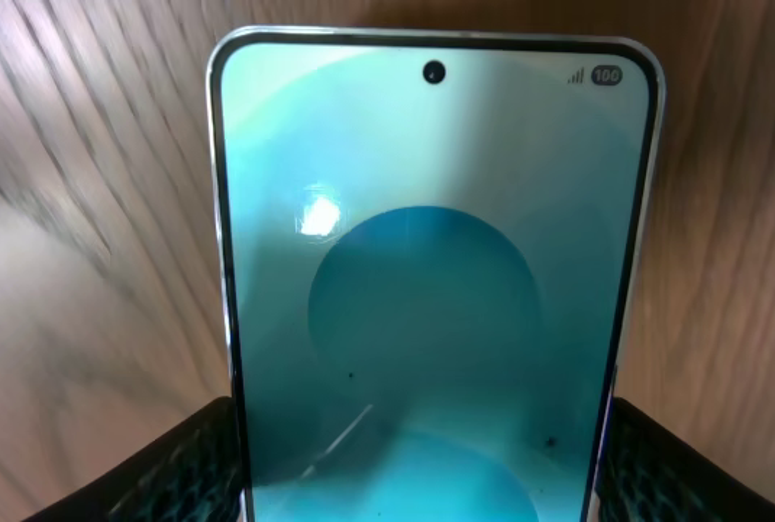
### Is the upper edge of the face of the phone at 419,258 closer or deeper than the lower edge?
closer

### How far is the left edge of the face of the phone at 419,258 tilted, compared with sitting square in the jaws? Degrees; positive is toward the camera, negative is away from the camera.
-1

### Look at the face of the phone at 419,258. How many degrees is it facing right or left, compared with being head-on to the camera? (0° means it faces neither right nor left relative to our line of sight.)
1° left

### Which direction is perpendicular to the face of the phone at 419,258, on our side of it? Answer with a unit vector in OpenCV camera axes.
[-0.08, 0.27, -0.96]

